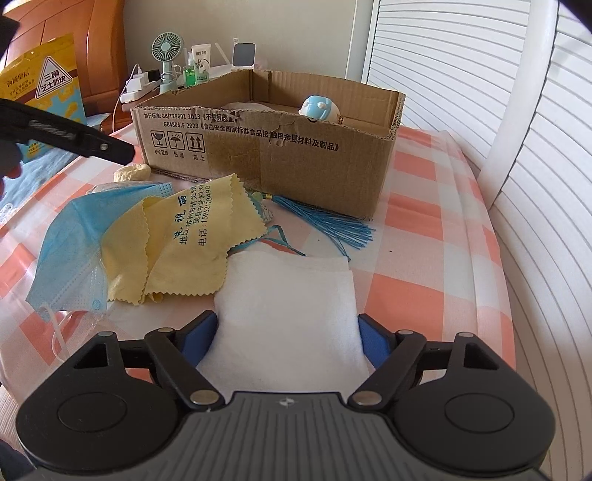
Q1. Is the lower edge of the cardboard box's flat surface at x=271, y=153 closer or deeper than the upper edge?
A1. Deeper.

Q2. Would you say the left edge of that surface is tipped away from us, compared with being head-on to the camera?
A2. Yes.

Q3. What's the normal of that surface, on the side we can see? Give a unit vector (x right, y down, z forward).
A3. [-0.36, 0.64, -0.68]

